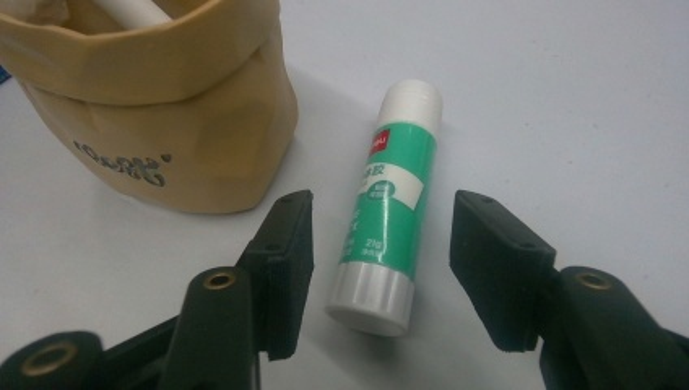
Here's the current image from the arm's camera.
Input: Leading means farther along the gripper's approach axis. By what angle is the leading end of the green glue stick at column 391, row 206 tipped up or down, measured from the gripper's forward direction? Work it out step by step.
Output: Ends: upper column 418, row 80; lower column 364, row 331
Axis, lower to upper (right, down, forward): (0.25, -0.83, 0.51)
Fingers: (0.00, -0.31, 0.95)
Result: 41° up
